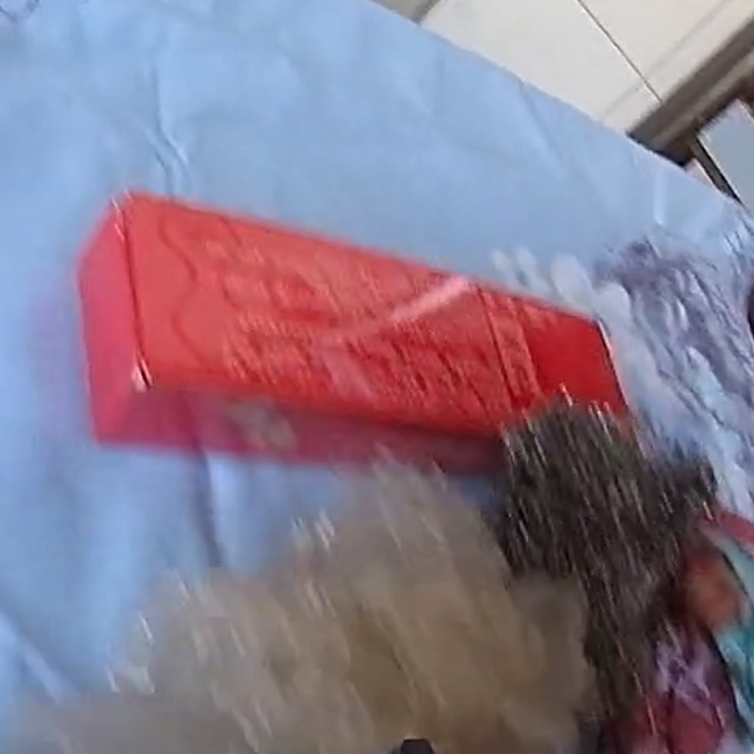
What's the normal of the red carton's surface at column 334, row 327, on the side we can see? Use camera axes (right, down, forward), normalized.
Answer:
[0.60, -0.45, -0.66]
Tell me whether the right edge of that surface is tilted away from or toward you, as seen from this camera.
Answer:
Away.
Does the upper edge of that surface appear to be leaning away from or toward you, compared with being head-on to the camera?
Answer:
Away.
